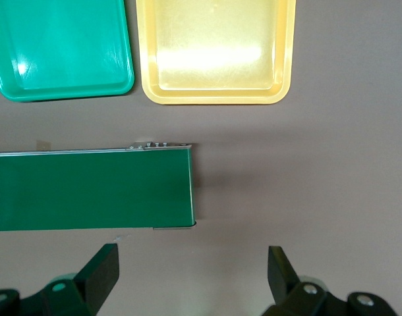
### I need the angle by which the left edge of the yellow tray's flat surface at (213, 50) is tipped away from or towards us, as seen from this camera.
away from us by 1 deg

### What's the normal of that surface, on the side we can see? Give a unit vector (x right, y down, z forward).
[-0.06, 0.26, -0.96]

